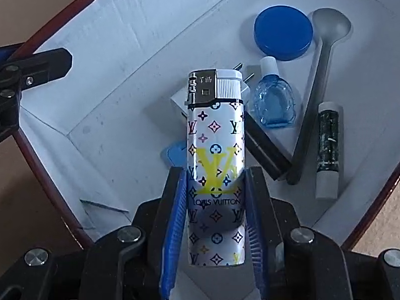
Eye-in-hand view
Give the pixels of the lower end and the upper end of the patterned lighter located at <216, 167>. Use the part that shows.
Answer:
<216, 265> and <215, 69>
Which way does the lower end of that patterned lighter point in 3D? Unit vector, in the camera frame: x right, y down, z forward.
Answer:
x=0.00, y=1.00, z=-0.09
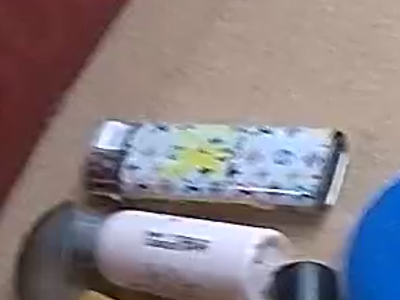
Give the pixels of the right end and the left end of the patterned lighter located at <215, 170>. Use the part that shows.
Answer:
<346, 174> and <85, 166>
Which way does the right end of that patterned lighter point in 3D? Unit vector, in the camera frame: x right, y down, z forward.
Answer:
x=0.81, y=0.02, z=-0.59
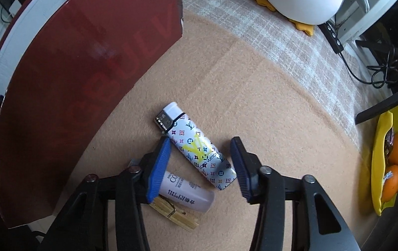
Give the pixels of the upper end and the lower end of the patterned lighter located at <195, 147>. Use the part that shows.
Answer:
<163, 108> and <230, 183>
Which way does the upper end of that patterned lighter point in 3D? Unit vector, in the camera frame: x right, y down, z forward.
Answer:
x=-0.66, y=-0.75, z=0.04
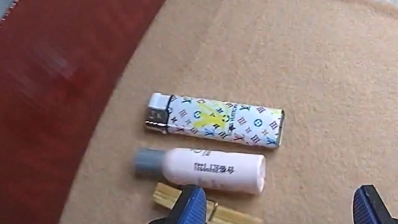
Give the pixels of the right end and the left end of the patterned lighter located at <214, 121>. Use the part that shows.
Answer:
<282, 131> and <146, 110>
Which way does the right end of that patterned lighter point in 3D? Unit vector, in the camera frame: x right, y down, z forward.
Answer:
x=0.92, y=0.14, z=-0.36
